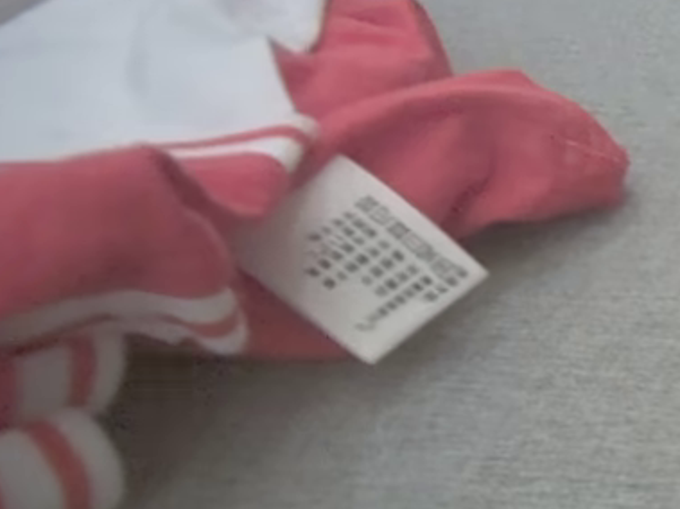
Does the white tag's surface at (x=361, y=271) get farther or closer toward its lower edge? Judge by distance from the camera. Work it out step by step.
Normal (right, down, forward): (-0.15, -0.38, -0.91)
Result: closer

